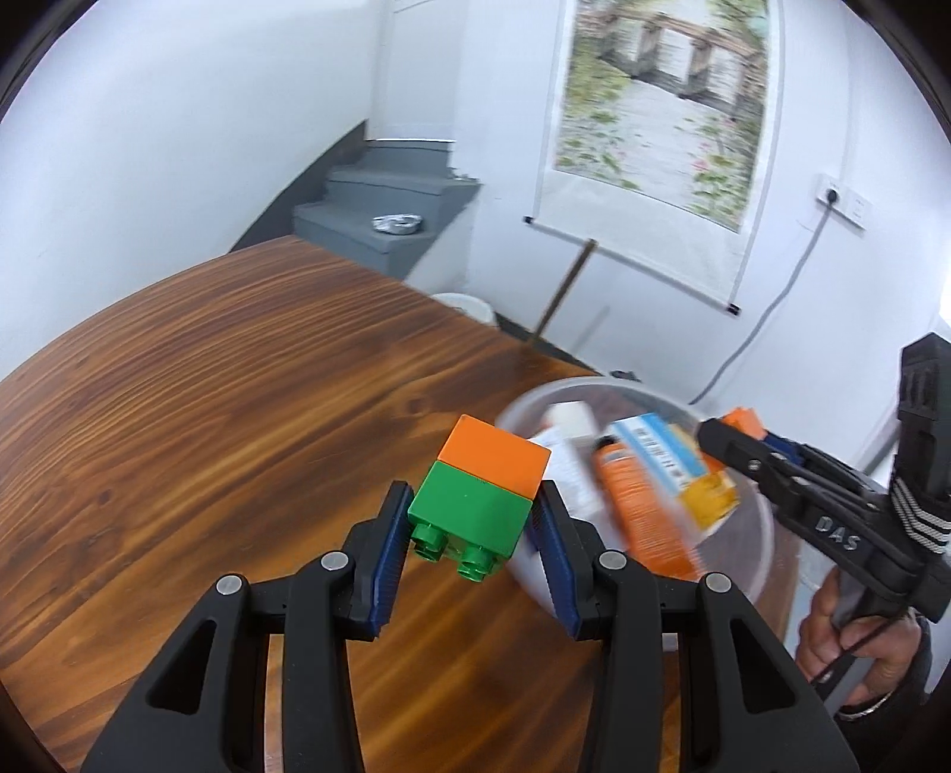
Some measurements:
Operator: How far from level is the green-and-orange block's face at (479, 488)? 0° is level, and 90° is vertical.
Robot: 13 degrees
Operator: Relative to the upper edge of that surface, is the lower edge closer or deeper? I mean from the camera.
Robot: Closer
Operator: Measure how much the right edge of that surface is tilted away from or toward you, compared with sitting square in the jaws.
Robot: 3 degrees away
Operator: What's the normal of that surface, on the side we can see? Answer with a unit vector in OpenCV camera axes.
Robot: [0.08, -0.62, -0.78]
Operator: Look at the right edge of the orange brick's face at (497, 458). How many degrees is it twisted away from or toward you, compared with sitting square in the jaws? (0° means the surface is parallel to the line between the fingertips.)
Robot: 3 degrees away
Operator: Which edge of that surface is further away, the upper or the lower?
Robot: Upper
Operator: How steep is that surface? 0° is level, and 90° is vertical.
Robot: 13 degrees
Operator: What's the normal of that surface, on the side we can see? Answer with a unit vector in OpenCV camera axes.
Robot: [0.08, -0.62, -0.78]
